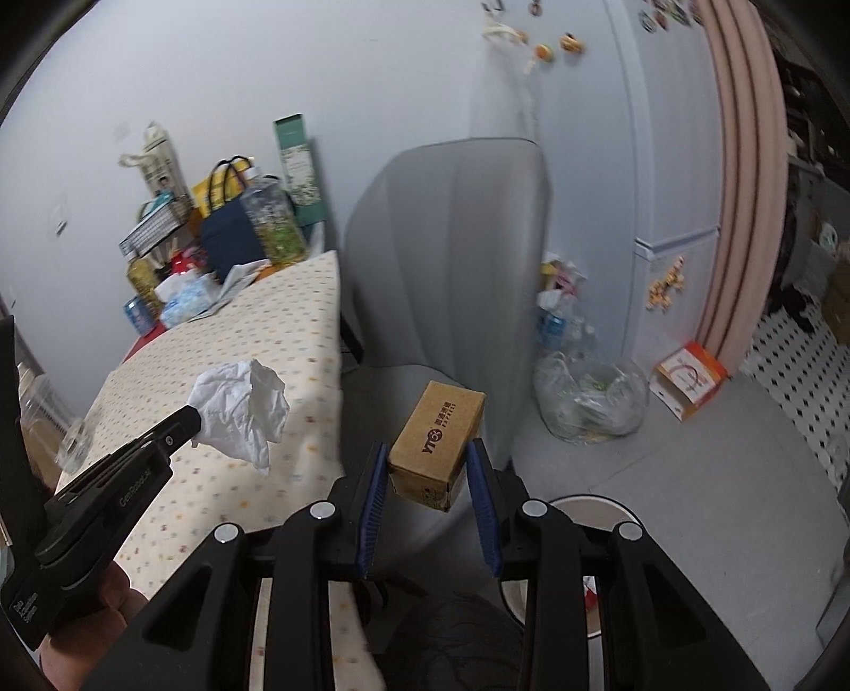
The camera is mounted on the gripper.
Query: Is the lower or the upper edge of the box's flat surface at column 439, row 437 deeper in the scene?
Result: Upper
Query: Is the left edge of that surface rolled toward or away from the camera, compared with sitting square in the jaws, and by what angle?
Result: Away by 1°
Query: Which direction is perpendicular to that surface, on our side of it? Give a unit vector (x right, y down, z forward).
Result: x=-0.01, y=-0.74, z=-0.67
